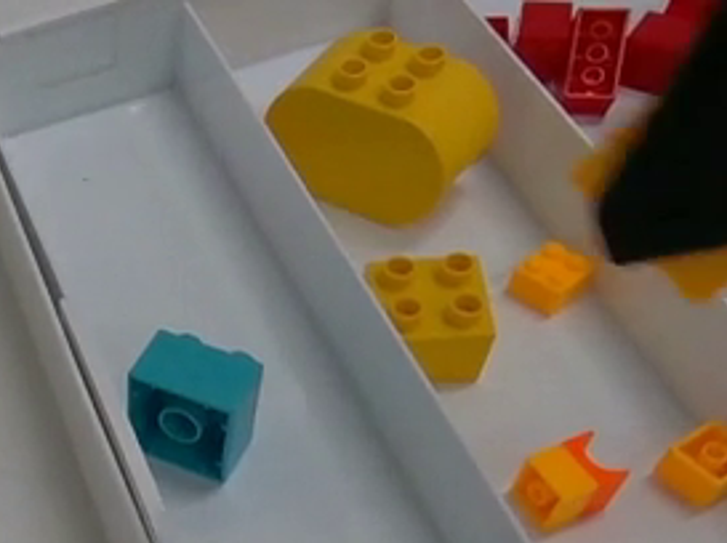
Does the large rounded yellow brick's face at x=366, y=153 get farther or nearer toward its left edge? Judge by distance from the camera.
farther
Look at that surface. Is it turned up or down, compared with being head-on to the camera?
down
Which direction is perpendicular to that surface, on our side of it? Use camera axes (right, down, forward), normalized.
(-0.45, 0.53, -0.72)
